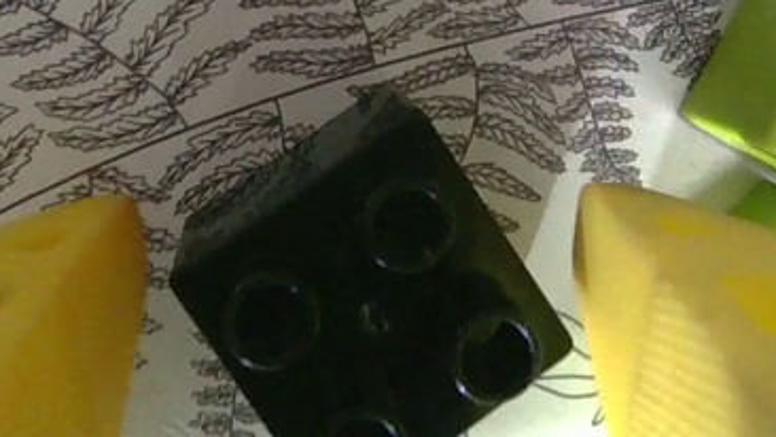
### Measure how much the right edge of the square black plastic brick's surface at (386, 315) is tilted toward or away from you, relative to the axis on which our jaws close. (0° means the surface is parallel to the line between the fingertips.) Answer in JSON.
{"direction": "away", "degrees": 8}

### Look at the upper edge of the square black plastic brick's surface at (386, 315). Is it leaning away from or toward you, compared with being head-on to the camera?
toward

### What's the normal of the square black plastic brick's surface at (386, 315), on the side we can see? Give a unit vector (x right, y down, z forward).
[0.17, 0.25, -0.95]

